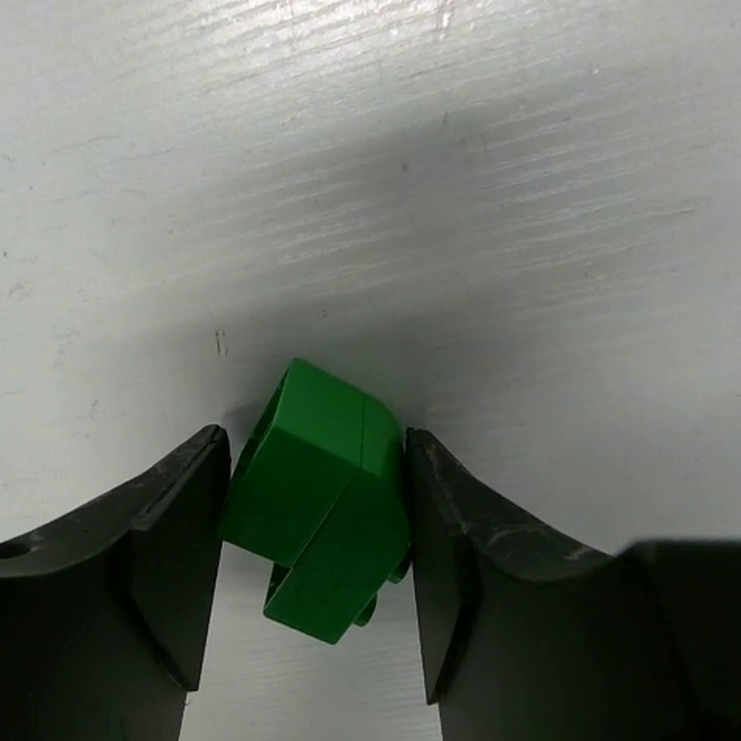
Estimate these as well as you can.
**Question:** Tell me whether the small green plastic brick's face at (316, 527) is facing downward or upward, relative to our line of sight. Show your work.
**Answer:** Normal (right, down, forward): (-0.01, 0.36, -0.93)
Result: Down

